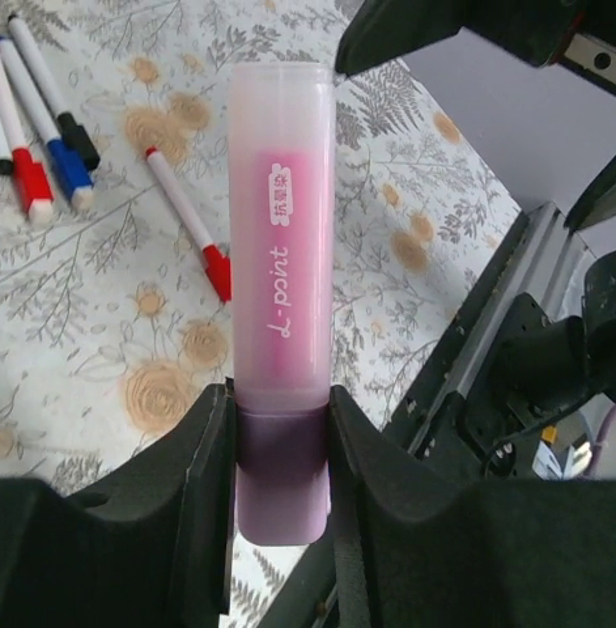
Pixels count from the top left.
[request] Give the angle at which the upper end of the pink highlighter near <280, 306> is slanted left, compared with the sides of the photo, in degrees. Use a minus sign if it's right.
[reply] 0
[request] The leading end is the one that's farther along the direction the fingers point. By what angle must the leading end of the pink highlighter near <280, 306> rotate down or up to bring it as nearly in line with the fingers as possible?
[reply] turn it down by 54°
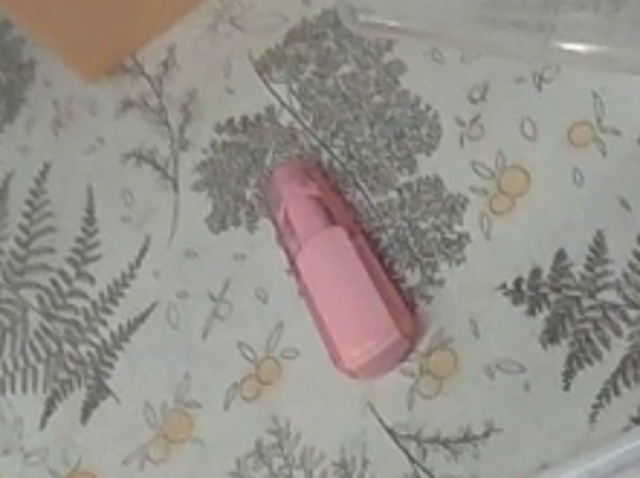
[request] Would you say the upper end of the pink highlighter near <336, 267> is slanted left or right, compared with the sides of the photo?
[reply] left
